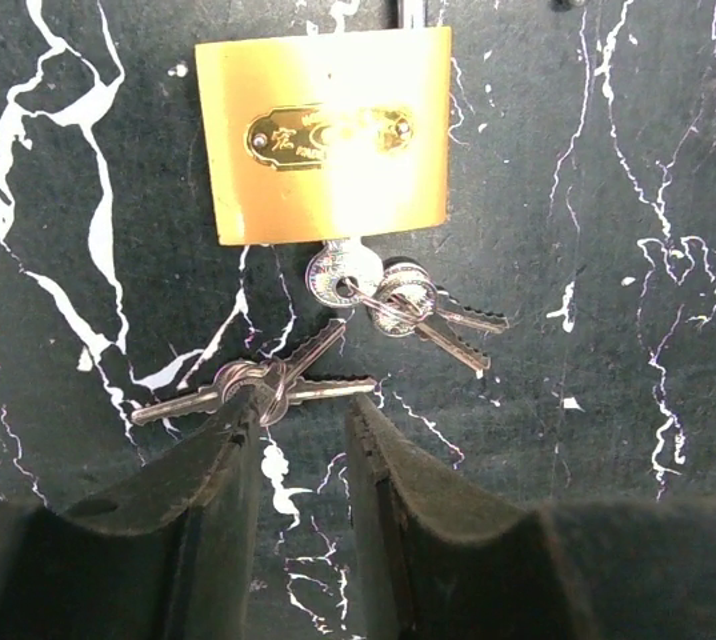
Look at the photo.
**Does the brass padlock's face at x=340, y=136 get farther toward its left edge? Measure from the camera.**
No.

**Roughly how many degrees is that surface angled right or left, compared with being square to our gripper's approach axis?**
8° right.

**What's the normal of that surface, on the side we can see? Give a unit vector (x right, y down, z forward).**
[0.20, 0.40, -0.90]

